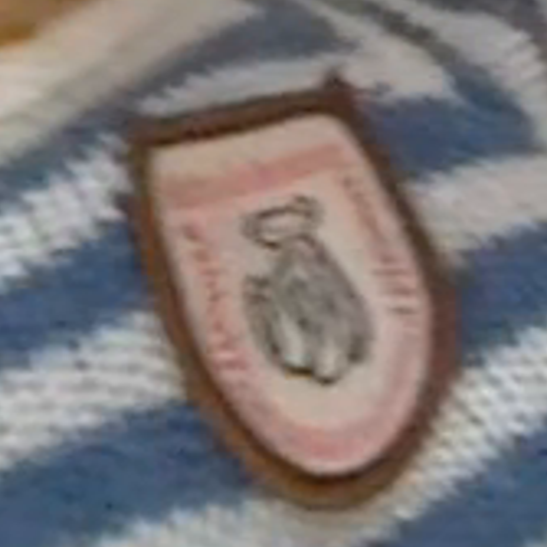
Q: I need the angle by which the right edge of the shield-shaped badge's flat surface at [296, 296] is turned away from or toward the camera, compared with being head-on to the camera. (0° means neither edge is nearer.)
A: 27° away
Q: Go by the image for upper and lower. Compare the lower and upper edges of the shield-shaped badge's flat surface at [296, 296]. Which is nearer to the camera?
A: lower
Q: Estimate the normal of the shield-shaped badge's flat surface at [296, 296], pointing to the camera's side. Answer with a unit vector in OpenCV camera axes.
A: (0.42, -0.35, -0.84)
